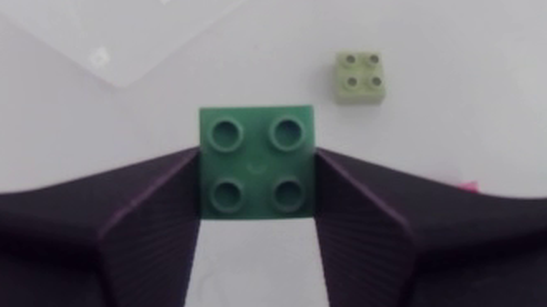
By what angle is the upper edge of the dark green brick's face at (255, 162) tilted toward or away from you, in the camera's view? 2° away.
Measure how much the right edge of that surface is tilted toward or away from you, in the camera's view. 1° away.
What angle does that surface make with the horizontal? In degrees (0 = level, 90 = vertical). 10°.
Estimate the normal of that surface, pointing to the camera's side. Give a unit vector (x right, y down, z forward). [0.06, -0.06, -1.00]
